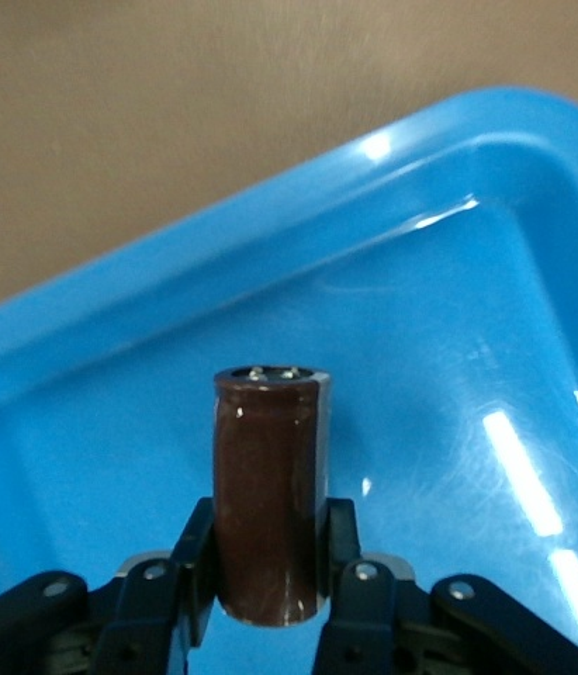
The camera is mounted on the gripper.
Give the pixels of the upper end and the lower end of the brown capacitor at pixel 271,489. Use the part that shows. 270,367 and 271,625
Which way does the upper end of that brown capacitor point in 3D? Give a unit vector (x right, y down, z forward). x=0.00, y=-0.99, z=-0.10
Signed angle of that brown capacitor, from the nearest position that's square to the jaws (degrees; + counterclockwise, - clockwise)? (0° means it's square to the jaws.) -1
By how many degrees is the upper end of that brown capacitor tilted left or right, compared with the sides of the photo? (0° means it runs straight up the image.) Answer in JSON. {"direction": "none", "degrees": 0}
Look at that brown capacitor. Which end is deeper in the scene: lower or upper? The lower end.
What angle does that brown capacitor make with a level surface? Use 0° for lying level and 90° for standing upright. 3 degrees.
